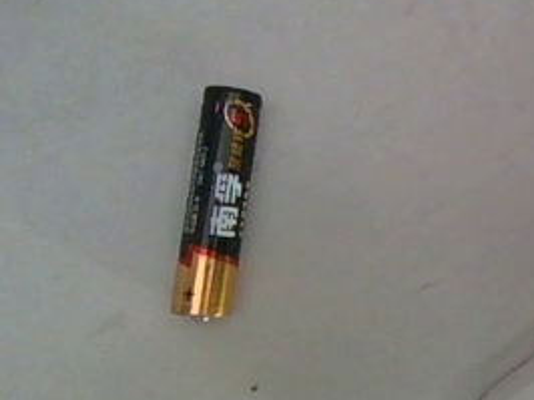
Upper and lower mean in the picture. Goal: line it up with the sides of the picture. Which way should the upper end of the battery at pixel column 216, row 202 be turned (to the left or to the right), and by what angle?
turn it 9° to the left

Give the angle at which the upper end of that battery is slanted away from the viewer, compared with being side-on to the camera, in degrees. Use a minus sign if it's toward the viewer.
0

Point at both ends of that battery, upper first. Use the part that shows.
column 234, row 87 and column 198, row 320

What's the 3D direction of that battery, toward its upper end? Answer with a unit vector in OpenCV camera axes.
x=0.13, y=-0.99, z=0.01

